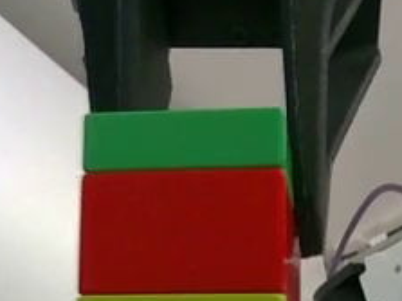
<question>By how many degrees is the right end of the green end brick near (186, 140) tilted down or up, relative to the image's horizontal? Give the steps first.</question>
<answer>Ends: right (288, 139); left (81, 141)
Result: 0 degrees</answer>
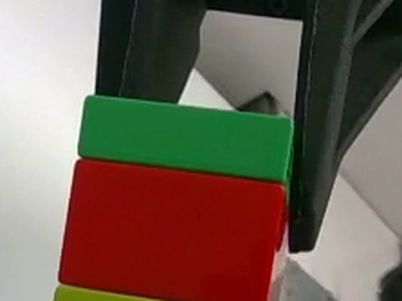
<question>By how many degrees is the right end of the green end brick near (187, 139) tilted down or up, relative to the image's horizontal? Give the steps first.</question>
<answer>Ends: right (292, 152); left (81, 125)
Result: down by 7 degrees</answer>
